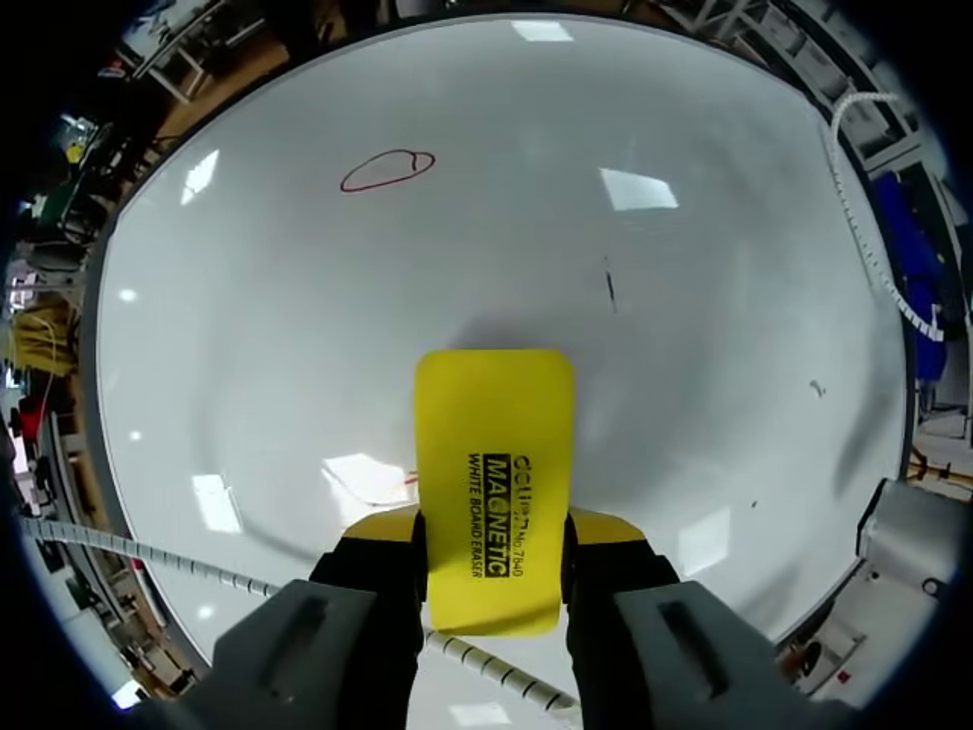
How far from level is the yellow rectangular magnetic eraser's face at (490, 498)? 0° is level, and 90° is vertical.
1 degree
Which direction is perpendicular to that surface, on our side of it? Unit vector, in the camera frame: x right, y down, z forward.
(-0.01, -0.05, -1.00)
